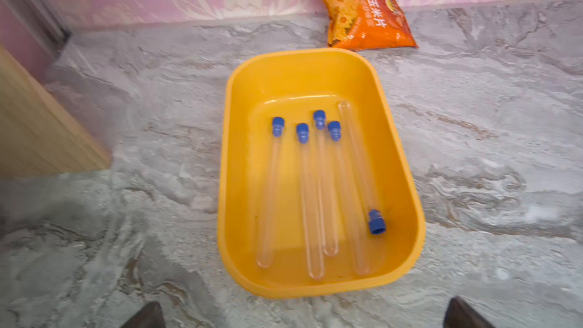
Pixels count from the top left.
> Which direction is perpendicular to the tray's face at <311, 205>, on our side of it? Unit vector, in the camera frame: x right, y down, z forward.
x=-0.10, y=-0.53, z=-0.84
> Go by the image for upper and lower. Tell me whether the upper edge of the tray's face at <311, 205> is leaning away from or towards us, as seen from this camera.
Away from us.
